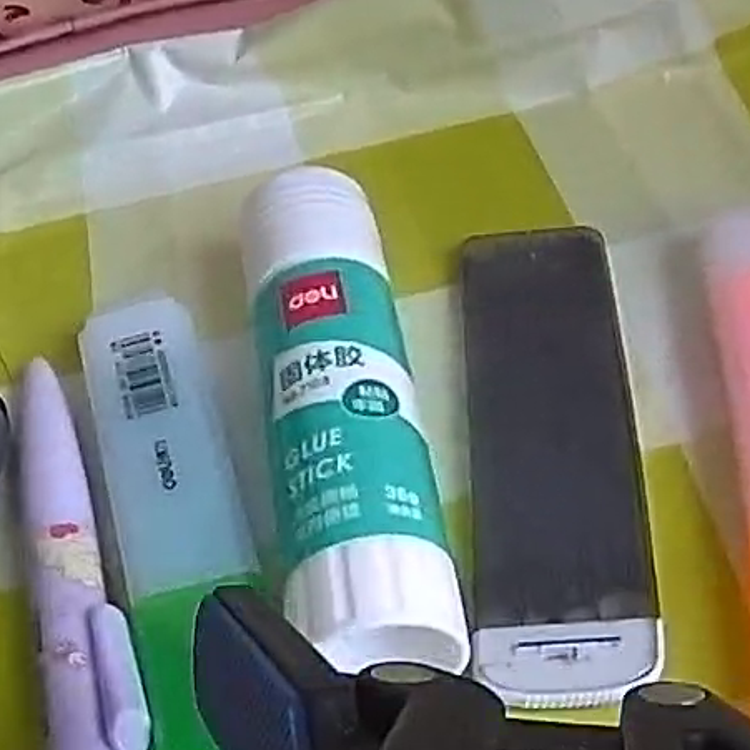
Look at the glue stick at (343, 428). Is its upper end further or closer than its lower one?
Further.
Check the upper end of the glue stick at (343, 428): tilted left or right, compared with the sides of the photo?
Left.
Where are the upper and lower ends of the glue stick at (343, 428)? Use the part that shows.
(295, 169) and (380, 687)
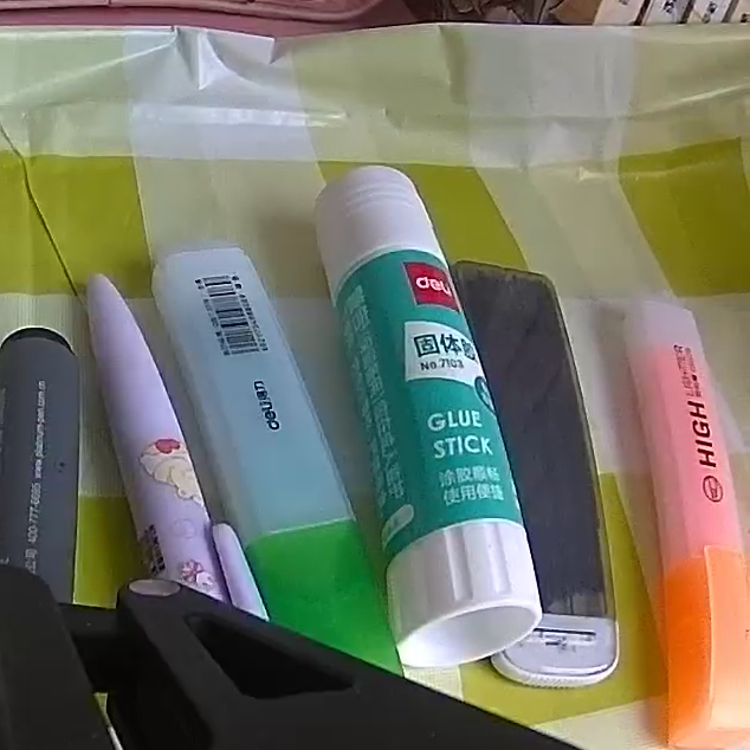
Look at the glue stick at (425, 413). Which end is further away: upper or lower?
Upper.
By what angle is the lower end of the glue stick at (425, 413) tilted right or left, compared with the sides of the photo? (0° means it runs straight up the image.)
Right by 13°.
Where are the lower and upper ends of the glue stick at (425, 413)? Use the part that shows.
(468, 664) and (350, 169)
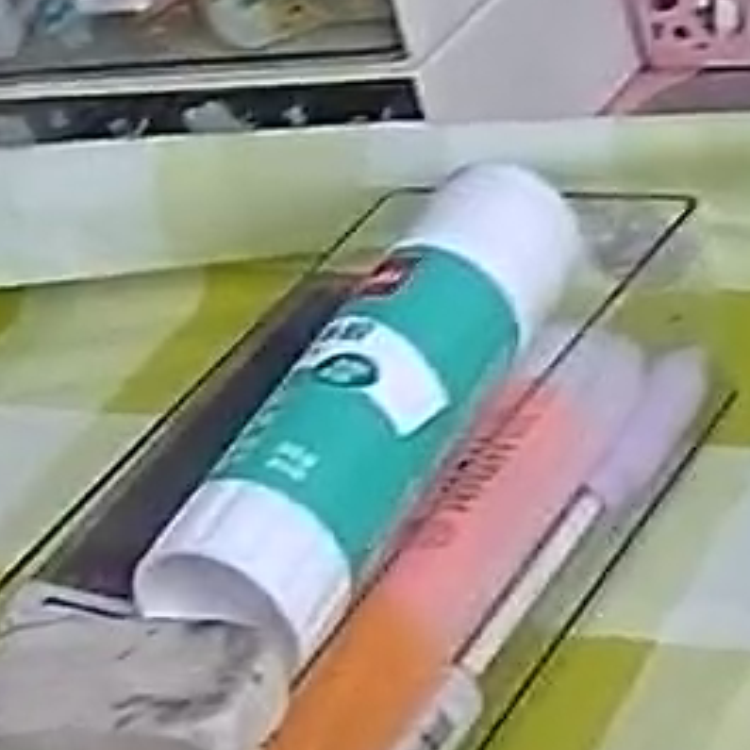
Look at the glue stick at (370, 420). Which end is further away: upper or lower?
Upper.
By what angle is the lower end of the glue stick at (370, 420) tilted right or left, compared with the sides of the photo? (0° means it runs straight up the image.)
Left by 36°.
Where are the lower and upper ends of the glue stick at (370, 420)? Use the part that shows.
(199, 660) and (548, 183)
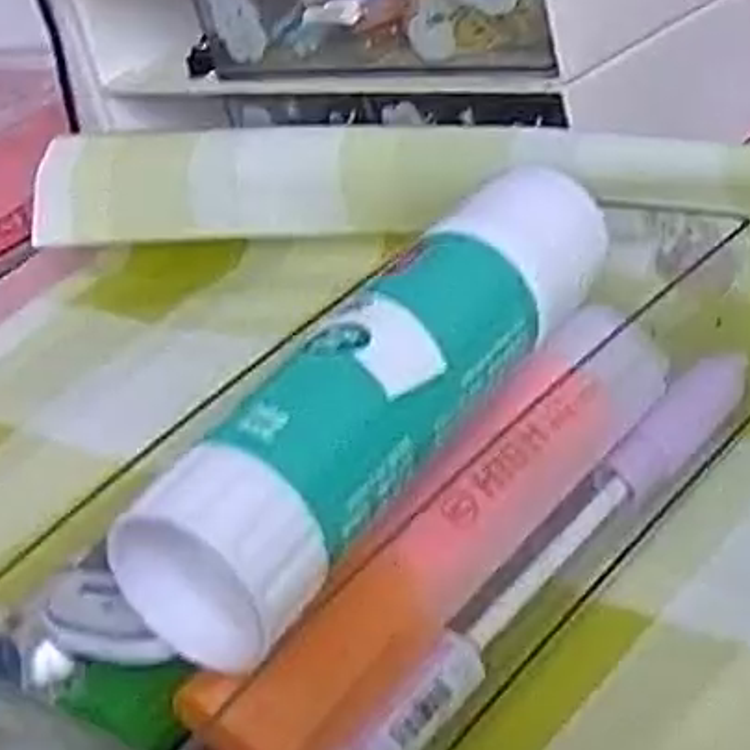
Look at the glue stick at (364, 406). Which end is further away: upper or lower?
Upper.
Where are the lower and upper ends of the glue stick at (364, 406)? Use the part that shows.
(159, 636) and (581, 187)
